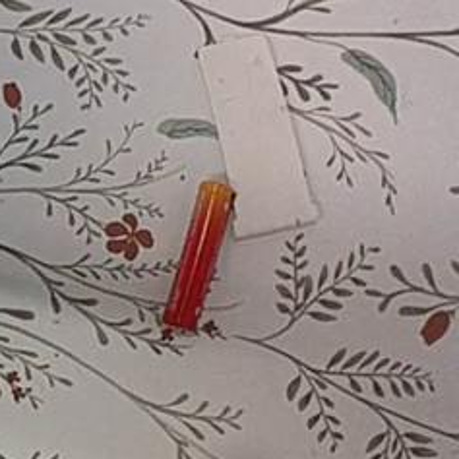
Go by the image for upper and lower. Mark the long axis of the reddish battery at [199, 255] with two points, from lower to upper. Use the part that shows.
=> [178, 327] and [218, 181]
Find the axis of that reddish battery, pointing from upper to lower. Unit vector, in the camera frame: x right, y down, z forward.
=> (-0.24, 0.95, -0.20)
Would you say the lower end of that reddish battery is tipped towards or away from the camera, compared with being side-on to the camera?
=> Towards
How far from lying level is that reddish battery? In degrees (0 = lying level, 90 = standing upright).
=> 0°
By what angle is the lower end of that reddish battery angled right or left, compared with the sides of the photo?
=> Left by 16°
